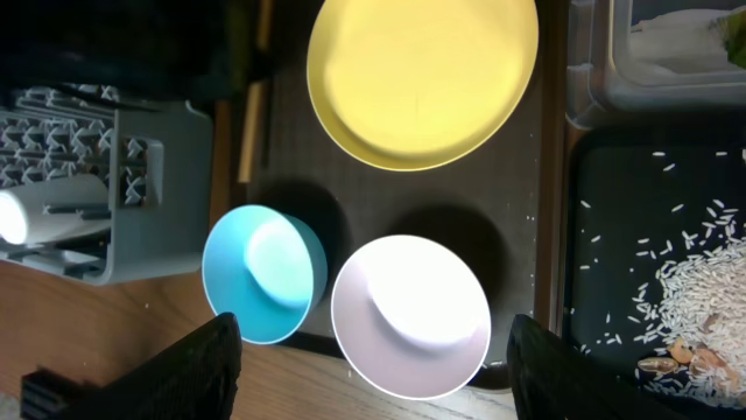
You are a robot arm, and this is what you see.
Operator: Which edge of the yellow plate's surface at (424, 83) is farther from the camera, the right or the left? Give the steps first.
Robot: Normal (right, down, forward): x=-0.39, y=0.02, z=-0.92
Result: the left edge
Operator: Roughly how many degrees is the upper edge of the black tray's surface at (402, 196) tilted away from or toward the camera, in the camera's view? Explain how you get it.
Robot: Normal (right, down, forward): x=-0.38, y=0.03, z=-0.92
Result: 0 deg
